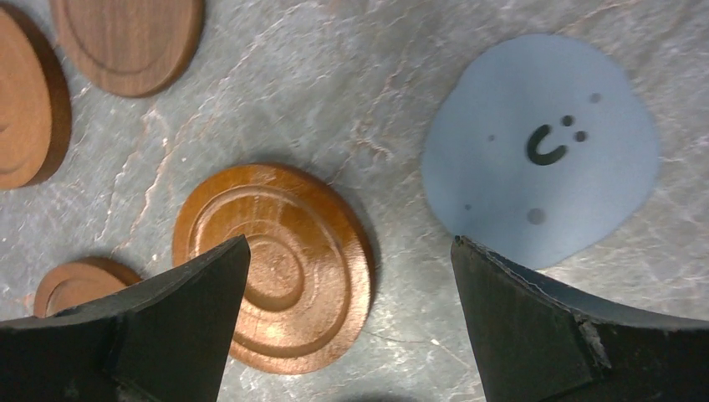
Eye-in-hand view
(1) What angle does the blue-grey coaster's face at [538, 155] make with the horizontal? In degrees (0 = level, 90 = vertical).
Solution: 2°
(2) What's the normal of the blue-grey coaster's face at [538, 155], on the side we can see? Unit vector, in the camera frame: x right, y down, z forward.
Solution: x=-0.25, y=0.22, z=-0.94
